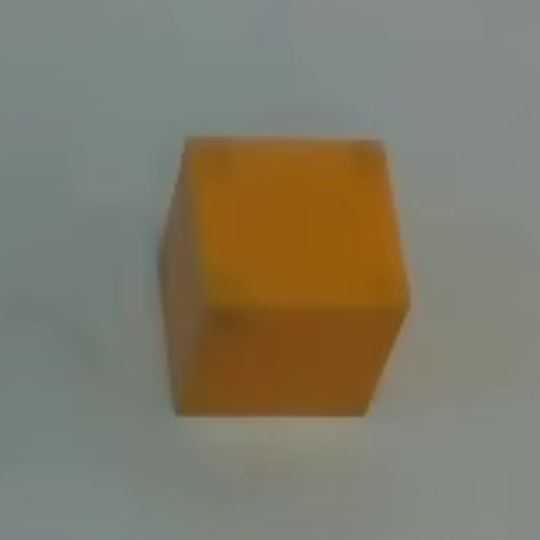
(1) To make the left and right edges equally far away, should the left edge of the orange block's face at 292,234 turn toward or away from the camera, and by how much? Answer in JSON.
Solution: {"turn": "away", "degrees": 10}
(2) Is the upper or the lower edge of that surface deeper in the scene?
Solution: upper
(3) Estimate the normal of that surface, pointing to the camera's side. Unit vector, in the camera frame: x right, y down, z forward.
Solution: [0.13, -0.58, -0.81]
